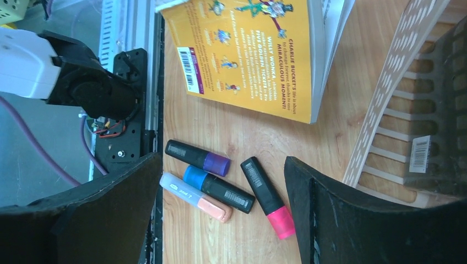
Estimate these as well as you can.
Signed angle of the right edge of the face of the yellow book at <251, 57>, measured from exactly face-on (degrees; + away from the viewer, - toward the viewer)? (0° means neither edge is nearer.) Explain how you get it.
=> Normal (right, down, forward): (-0.67, 0.49, -0.56)
Result: -41
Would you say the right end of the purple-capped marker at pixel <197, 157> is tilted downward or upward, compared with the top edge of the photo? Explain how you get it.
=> Ends: right <228, 169>; left <166, 145>
Result: Downward.
